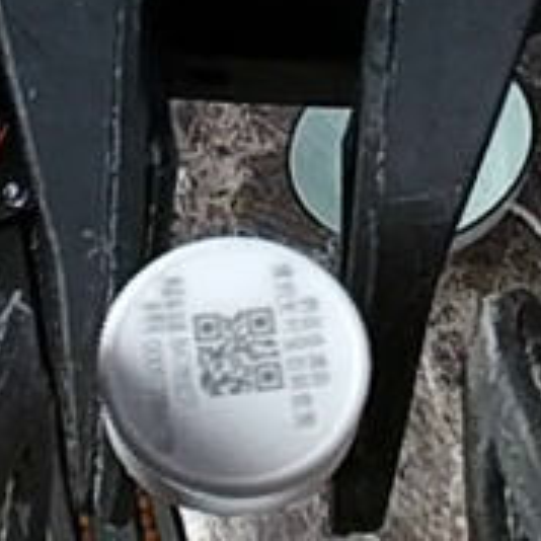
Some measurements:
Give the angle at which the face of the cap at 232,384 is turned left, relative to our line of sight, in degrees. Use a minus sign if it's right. 2
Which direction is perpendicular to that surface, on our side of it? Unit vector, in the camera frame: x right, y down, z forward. (0.00, -0.18, -0.98)
